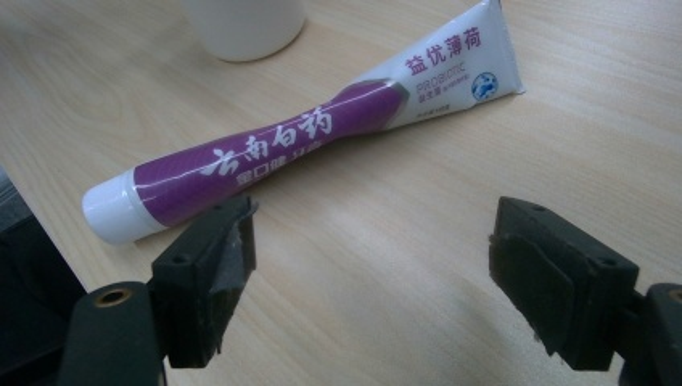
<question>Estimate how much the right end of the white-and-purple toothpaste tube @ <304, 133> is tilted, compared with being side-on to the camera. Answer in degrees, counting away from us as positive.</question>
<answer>4</answer>
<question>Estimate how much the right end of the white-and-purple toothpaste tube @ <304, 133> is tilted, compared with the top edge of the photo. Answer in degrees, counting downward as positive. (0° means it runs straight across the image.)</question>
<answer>-23</answer>
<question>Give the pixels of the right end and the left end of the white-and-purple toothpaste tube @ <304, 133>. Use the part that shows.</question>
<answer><511, 46> and <90, 224></answer>
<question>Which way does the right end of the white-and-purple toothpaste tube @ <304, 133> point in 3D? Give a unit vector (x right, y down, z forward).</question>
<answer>(0.91, -0.40, 0.08)</answer>
